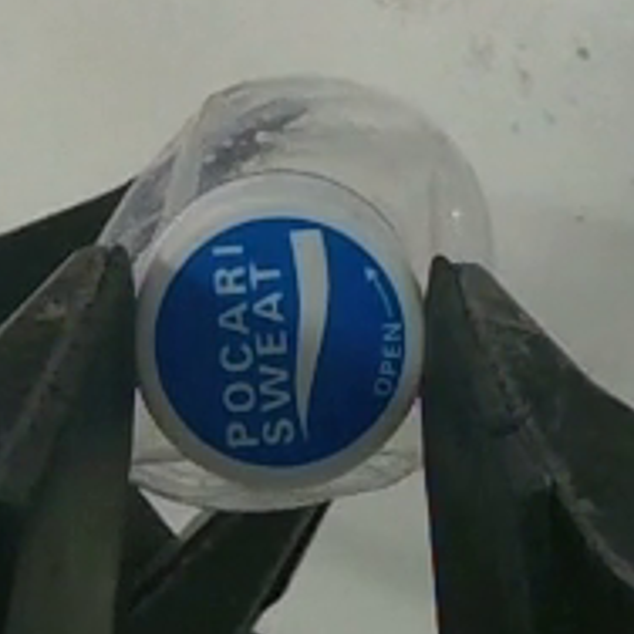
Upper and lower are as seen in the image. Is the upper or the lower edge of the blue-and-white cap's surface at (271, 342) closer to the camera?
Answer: upper
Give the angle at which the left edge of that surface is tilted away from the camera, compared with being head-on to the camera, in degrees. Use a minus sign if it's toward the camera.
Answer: 0
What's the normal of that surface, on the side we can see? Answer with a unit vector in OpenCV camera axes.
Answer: (0.02, 0.14, -0.99)
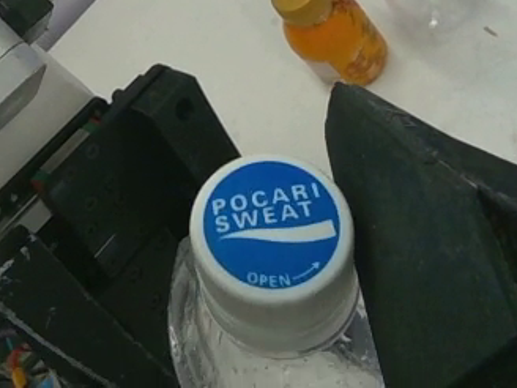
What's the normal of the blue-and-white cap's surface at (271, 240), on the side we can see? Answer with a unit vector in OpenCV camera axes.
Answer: (-0.06, -0.43, -0.90)
